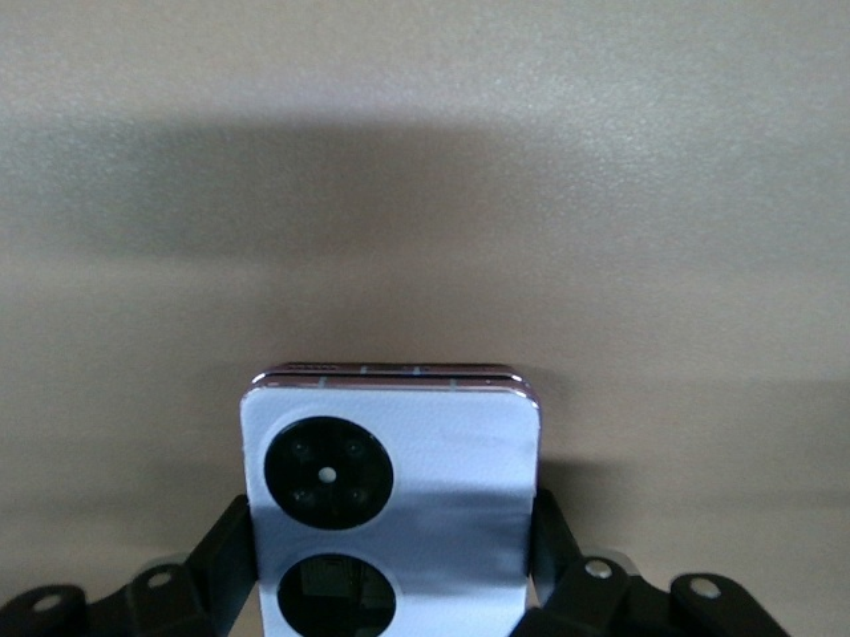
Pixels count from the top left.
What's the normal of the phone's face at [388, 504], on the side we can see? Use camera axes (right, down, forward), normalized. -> [-0.01, 0.24, -0.97]
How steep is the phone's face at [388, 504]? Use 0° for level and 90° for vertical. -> 3°.
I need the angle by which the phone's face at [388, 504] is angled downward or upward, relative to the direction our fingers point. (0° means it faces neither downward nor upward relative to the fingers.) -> 8° down.
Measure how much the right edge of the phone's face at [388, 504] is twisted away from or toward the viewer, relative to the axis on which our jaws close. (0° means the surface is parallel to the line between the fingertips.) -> 1° toward.
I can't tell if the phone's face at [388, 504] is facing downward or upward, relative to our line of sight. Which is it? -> Down.
